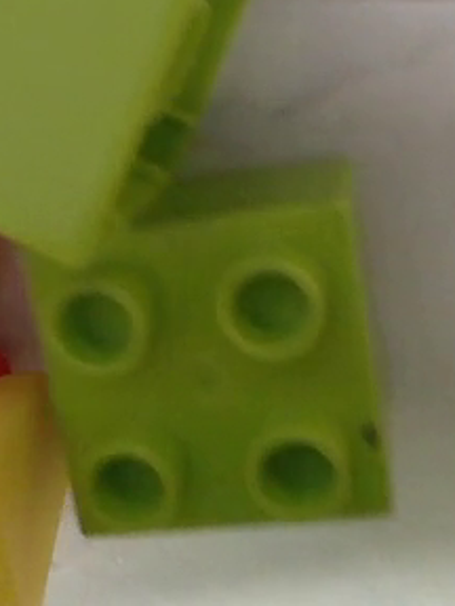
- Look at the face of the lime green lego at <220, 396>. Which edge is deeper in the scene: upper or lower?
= The lower edge
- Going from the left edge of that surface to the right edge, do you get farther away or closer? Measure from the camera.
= Closer
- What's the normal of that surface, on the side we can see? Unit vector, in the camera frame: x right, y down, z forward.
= x=-0.13, y=0.40, z=-0.91
